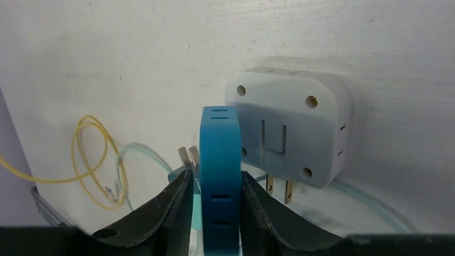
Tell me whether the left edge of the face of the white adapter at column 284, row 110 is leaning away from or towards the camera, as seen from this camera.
away from the camera

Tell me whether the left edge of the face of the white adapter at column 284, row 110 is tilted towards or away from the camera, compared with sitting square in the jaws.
away from the camera

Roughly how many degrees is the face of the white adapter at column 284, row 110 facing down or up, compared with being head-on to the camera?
17° down

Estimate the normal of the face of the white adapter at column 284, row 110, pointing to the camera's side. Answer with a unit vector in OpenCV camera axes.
(-0.67, 0.29, -0.69)

